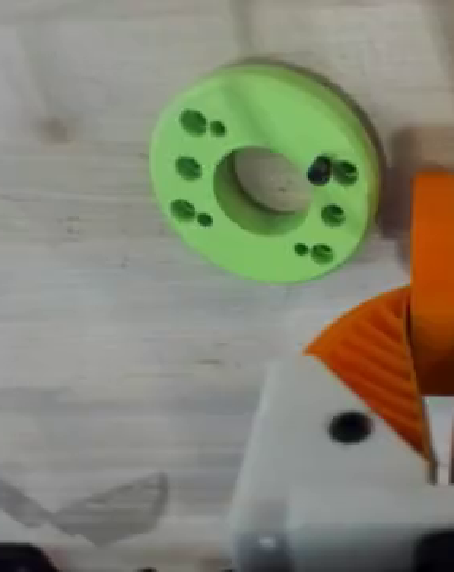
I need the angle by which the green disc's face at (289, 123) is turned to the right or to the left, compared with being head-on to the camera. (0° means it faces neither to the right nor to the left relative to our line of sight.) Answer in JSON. {"direction": "left", "degrees": 16}
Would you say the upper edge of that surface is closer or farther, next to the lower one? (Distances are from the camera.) closer
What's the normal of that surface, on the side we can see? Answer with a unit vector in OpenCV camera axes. [-0.32, 0.56, -0.76]
